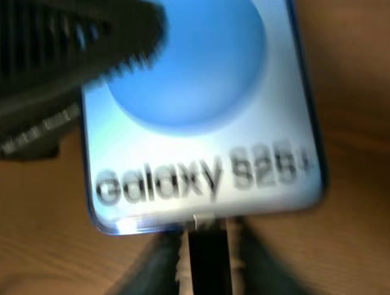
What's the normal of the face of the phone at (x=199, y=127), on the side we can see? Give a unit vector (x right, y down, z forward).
[-0.16, -0.07, -0.98]
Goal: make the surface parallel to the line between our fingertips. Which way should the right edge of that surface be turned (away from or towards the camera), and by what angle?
turn it 8° away from the camera
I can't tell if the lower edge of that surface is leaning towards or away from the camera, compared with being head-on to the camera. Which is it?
towards
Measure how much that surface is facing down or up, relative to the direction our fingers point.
29° up
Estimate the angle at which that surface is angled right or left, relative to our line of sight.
8° left
